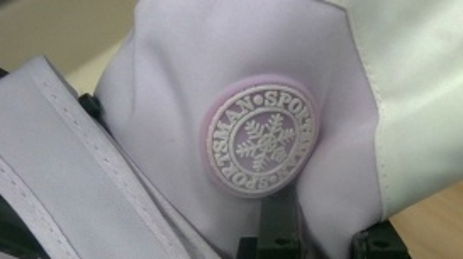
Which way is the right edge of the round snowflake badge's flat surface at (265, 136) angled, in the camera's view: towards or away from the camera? Away.
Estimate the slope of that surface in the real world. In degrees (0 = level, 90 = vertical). 61°.
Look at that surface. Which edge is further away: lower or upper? Lower.
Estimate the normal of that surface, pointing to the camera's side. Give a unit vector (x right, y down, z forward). x=0.08, y=0.31, z=-0.95
